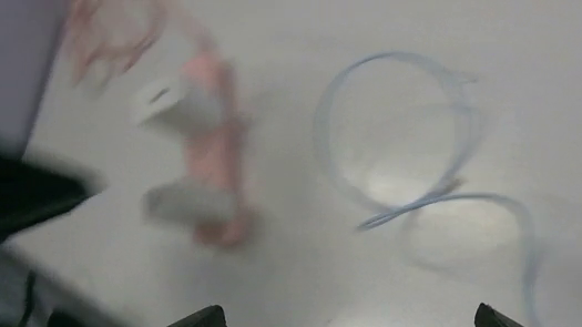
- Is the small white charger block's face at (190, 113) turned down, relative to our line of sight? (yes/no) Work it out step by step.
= Normal (right, down, forward): x=0.32, y=0.81, z=-0.49
Result: yes
